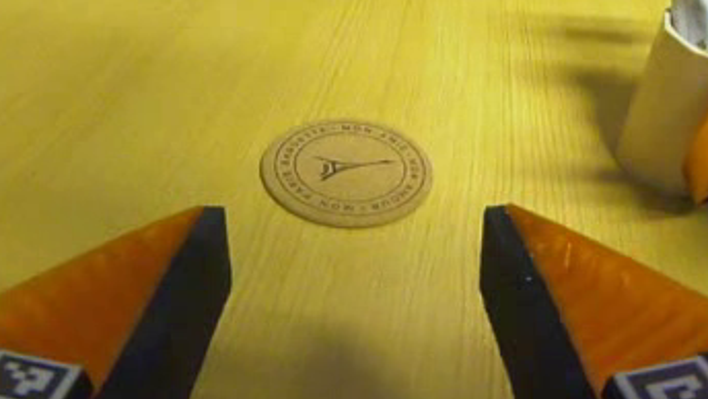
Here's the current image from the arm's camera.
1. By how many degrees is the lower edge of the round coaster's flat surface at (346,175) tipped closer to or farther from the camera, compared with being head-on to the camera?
Closer by 44 deg.
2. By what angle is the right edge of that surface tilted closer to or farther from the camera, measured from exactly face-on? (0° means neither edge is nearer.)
Farther by 5 deg.
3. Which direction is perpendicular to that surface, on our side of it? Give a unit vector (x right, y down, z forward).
[0.07, -0.66, -0.74]
